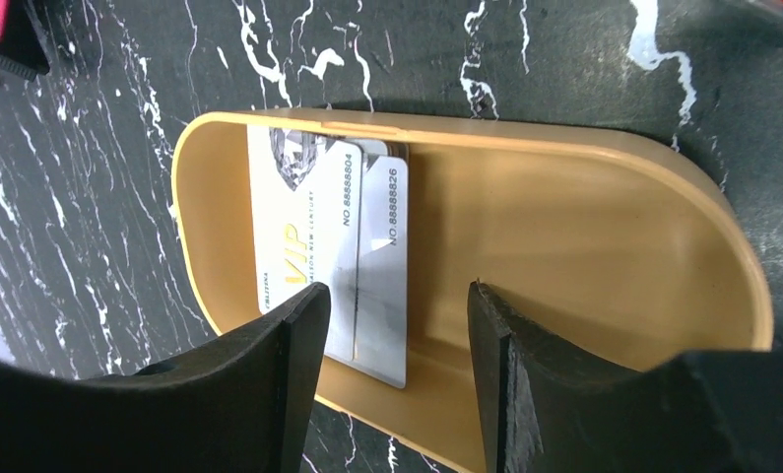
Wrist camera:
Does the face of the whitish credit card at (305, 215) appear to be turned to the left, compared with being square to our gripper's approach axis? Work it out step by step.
Normal (right, down, forward): x=-0.55, y=0.33, z=-0.77
Fingers: x=0.03, y=-0.76, z=0.65
Result: Yes
